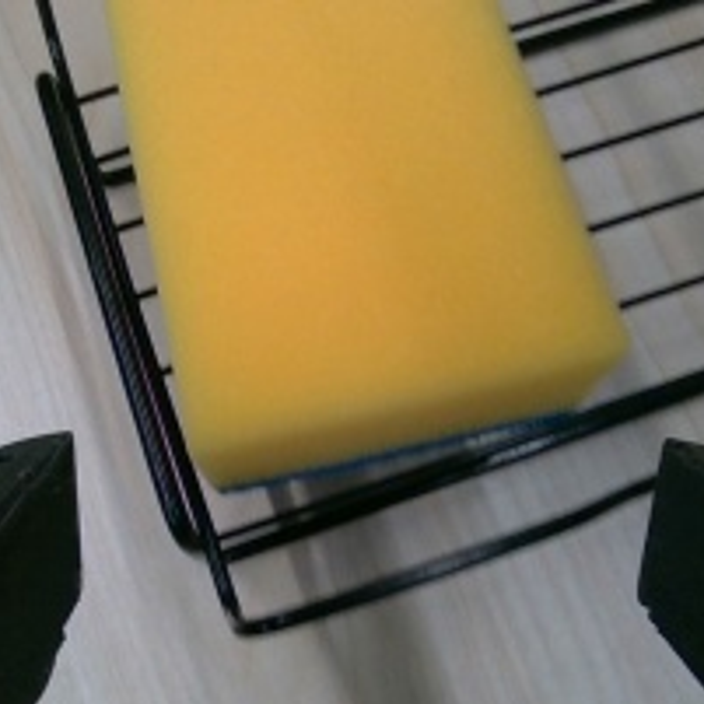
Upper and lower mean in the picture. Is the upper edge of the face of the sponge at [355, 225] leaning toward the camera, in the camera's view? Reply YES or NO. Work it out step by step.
Normal (right, down, forward): (0.02, -0.37, -0.93)
Result: NO
